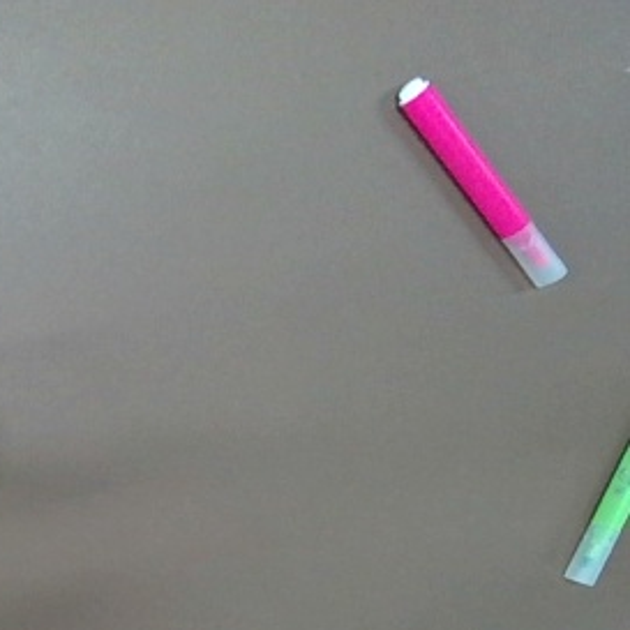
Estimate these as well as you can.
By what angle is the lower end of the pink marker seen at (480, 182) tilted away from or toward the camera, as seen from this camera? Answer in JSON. {"direction": "away", "degrees": 18}
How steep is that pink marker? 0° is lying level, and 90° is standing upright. 2 deg
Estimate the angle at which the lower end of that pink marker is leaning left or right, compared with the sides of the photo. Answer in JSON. {"direction": "right", "degrees": 37}
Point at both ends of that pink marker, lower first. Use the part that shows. (555, 281) and (406, 84)
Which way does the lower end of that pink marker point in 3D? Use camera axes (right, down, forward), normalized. [0.60, 0.74, 0.32]
